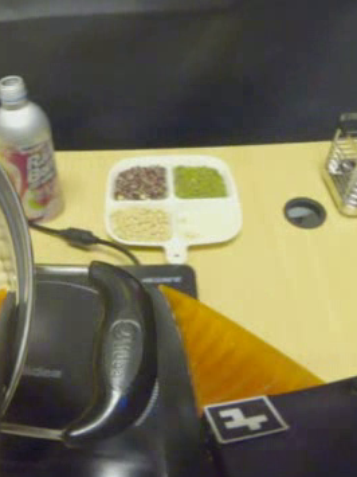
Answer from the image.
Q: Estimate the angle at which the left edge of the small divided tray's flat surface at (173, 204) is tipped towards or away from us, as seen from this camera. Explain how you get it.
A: Normal (right, down, forward): [0.01, -0.63, -0.78]
Result: 0 degrees
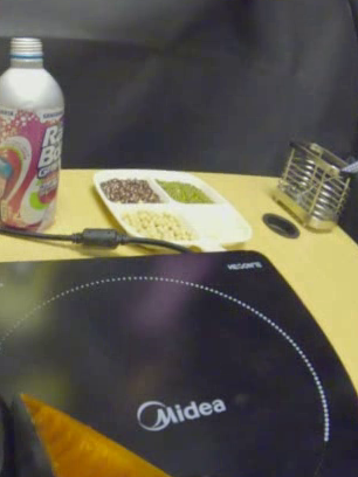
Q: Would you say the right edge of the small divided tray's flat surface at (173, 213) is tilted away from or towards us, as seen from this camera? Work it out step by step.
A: Normal (right, down, forward): [0.25, -0.81, -0.53]
Result: away from us
